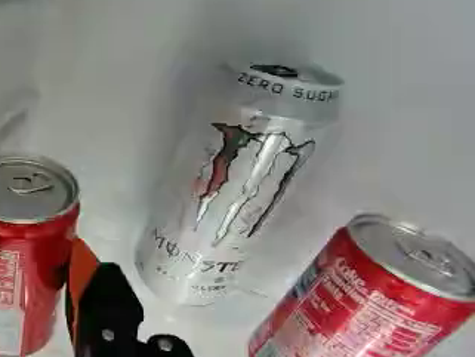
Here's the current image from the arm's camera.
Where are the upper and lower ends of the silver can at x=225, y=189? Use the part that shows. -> x=288, y=60 and x=169, y=300
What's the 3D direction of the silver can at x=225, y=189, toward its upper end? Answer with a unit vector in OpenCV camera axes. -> [0.36, -0.84, -0.40]
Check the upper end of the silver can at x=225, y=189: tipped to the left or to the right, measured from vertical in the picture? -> Right
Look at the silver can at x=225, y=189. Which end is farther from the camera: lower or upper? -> Lower
